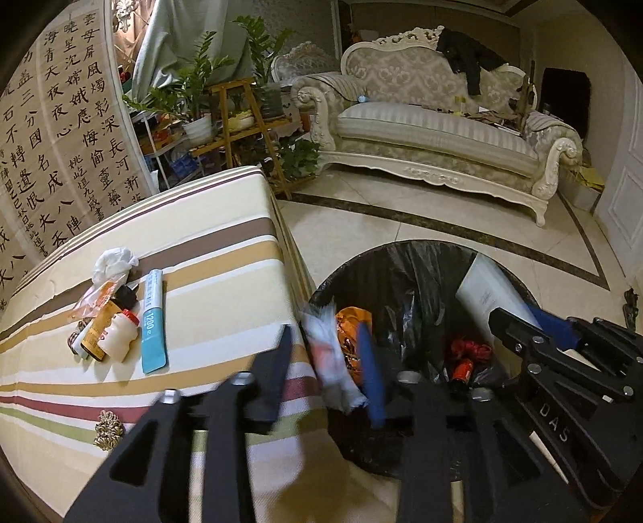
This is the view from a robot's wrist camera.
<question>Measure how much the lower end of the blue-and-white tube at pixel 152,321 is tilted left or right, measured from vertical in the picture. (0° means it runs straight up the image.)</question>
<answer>0°</answer>
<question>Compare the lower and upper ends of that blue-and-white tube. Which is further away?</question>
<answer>upper</answer>
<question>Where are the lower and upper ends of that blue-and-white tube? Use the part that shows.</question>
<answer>155,374 and 155,269</answer>
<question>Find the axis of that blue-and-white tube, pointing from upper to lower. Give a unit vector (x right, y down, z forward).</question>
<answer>(0.38, 0.70, -0.61)</answer>
